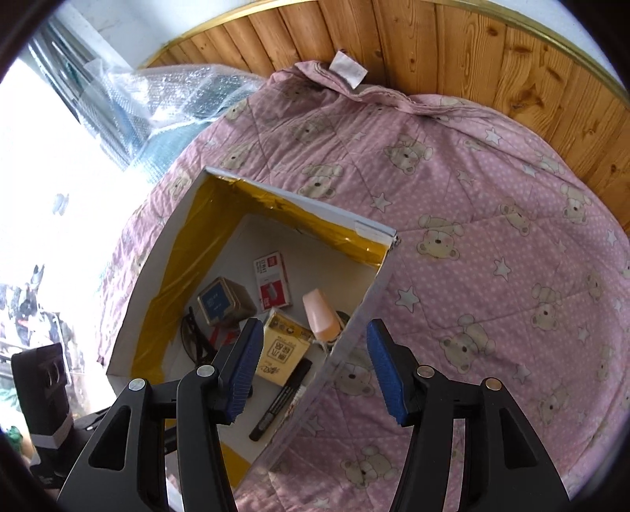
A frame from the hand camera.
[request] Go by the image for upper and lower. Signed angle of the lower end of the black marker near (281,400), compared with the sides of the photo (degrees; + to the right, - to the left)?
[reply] -36
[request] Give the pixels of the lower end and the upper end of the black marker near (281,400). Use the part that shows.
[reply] (251,440) and (309,360)
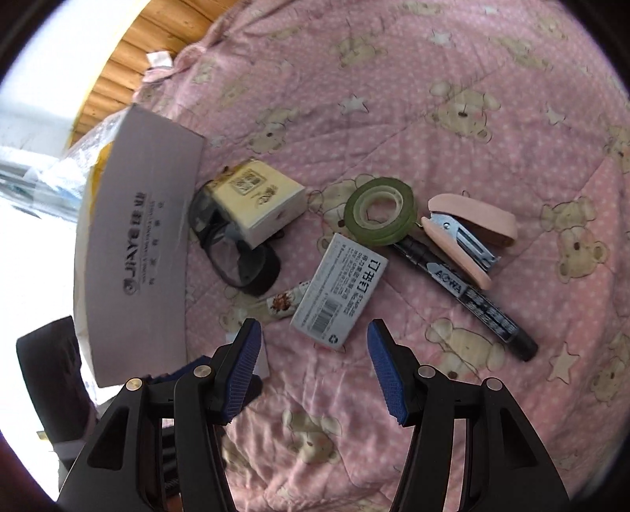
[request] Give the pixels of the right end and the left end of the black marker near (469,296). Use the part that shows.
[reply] (532,359) and (398,238)
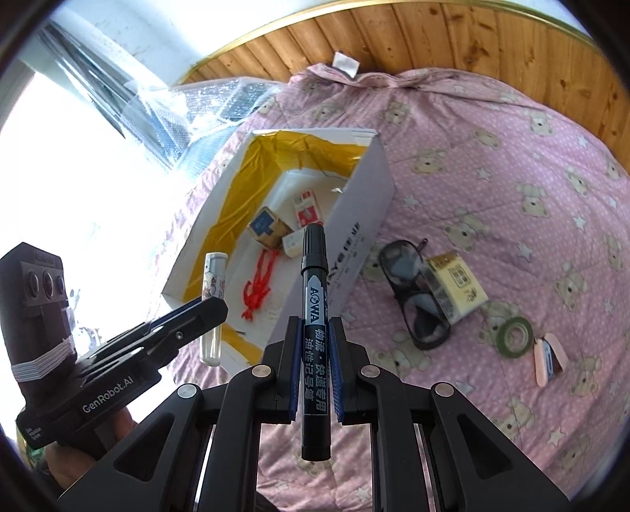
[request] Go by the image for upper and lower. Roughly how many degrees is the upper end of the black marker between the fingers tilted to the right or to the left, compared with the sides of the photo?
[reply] 1 deg to the left
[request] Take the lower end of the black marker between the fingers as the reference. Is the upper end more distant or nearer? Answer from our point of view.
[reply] more distant
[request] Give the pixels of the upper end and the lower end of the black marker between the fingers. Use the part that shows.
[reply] (313,223) and (317,461)
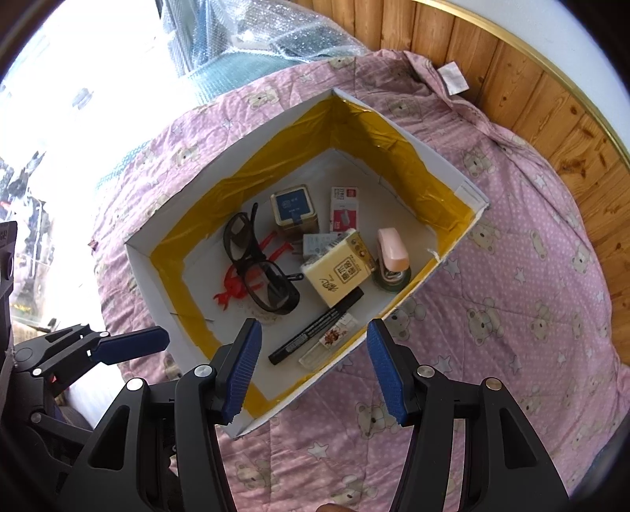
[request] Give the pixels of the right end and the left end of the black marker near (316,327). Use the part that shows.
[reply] (362,290) and (270,361)
